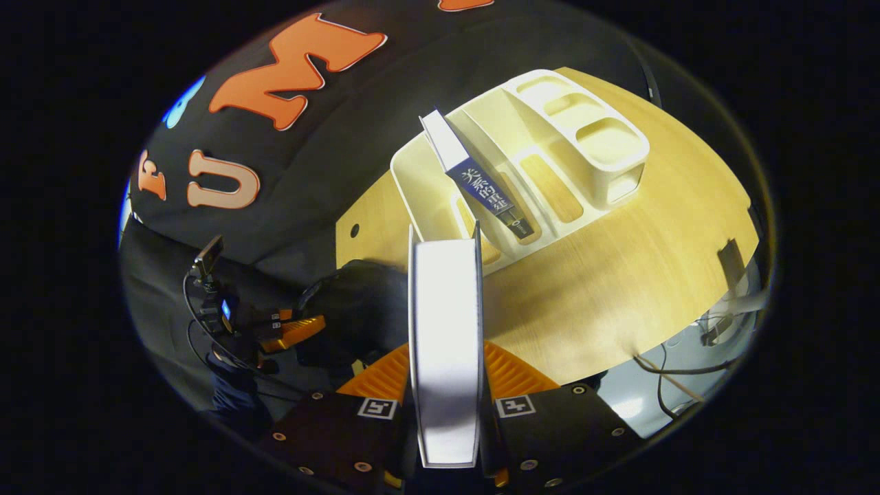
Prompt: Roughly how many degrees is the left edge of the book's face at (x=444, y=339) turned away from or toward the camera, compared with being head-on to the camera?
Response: Away from the camera by 6°.

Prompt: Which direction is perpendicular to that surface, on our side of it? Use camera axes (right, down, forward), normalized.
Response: (-0.12, -0.32, -0.94)

